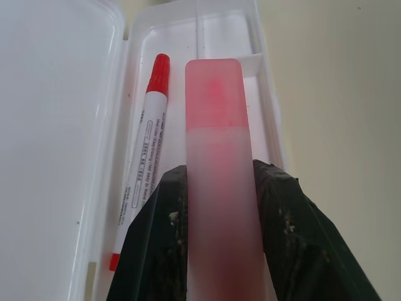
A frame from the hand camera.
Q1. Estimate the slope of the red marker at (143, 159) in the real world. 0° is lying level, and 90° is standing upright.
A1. 2 degrees

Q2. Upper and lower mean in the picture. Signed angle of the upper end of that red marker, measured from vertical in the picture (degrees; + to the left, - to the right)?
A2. -14

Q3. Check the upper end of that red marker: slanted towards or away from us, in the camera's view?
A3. Away from us

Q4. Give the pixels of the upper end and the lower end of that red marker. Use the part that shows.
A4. (169, 55) and (116, 270)

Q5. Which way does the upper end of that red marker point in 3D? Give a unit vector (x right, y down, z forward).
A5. [0.14, -0.91, 0.39]

